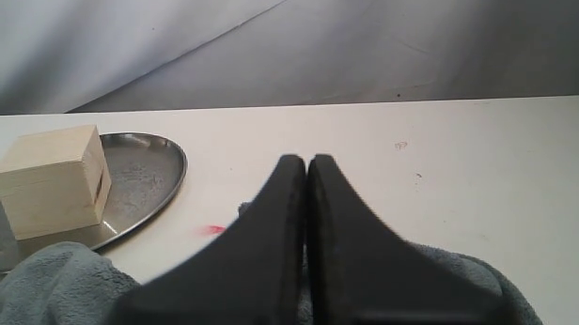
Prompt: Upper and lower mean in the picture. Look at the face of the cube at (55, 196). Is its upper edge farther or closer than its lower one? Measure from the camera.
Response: closer

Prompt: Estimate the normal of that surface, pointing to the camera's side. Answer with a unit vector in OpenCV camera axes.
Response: (0.20, 0.50, -0.84)

